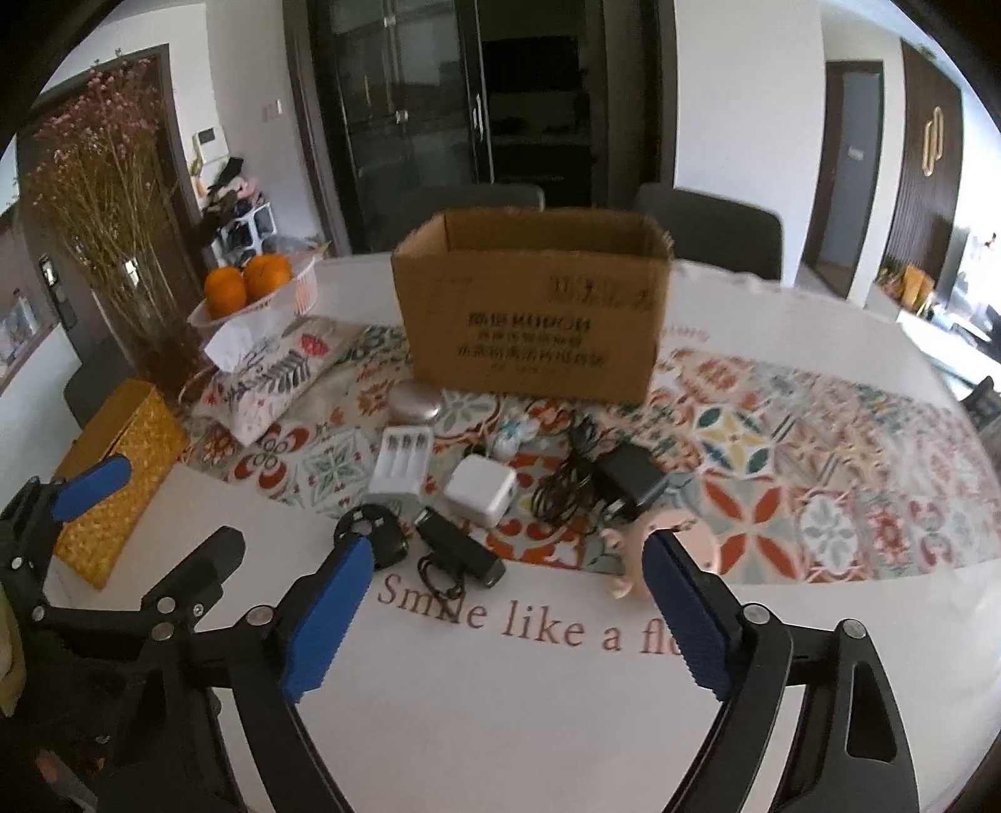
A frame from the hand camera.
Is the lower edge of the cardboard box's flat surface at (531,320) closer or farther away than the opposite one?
Farther away
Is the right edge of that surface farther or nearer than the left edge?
Nearer
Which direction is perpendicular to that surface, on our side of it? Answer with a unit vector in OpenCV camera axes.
x=-0.22, y=0.69, z=-0.68
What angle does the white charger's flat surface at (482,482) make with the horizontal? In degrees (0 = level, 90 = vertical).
2 degrees
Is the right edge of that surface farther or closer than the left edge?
Closer
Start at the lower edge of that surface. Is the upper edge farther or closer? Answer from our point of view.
Farther
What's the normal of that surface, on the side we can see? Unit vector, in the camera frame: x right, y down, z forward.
x=-0.09, y=-0.70, z=-0.71
